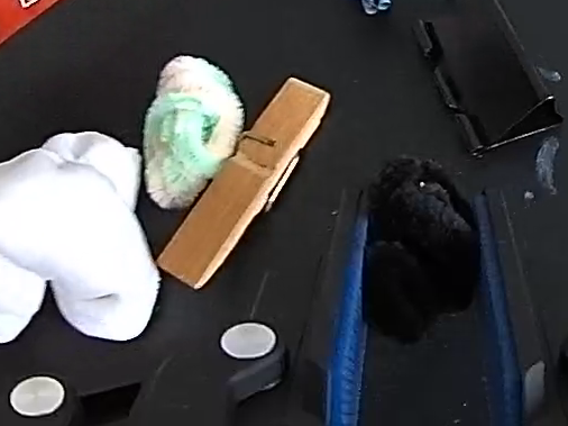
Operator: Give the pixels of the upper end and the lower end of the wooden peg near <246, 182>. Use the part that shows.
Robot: <316, 82> and <178, 283>
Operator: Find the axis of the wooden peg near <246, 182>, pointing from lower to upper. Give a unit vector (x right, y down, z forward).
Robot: (0.52, -0.80, 0.29)
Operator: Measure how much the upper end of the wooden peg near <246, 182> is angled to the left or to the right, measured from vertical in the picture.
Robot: To the right by 35 degrees.
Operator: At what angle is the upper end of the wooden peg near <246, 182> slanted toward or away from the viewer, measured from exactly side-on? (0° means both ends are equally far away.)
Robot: Away from the viewer by 18 degrees.
